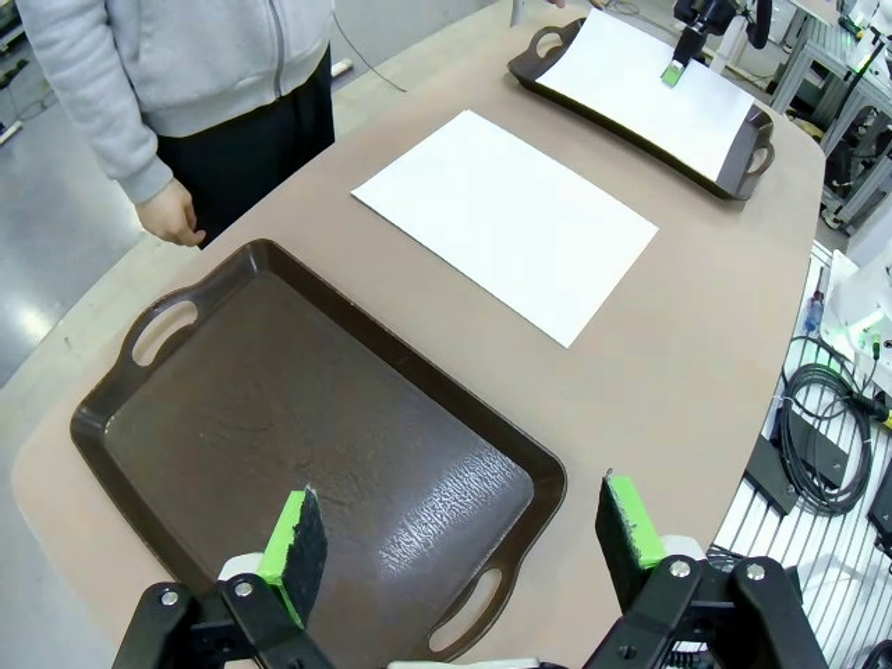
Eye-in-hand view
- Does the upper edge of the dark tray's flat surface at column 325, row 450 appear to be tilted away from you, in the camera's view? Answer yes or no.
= Yes.
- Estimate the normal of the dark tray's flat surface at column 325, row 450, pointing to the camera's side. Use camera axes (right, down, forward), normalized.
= x=0.06, y=-0.45, z=-0.89
